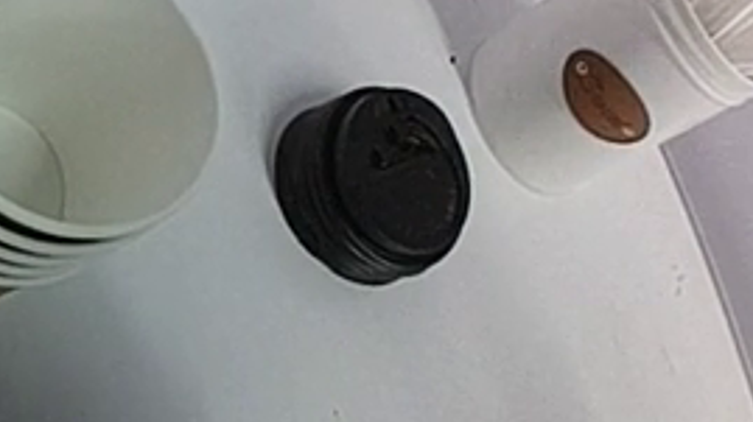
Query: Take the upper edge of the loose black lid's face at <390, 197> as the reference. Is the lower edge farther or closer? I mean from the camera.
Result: closer
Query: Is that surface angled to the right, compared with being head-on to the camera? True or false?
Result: true
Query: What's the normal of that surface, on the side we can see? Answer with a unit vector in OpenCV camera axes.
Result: (0.59, -0.21, -0.78)
